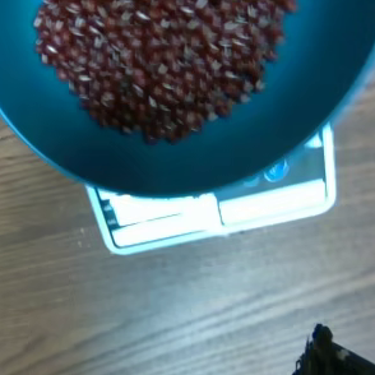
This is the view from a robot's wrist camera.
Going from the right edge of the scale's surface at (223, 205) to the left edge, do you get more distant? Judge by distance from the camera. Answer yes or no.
no
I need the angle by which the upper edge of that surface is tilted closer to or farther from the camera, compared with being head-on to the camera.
24 degrees closer to the camera
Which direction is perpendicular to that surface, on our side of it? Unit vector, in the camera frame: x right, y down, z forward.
[0.10, 0.36, -0.93]
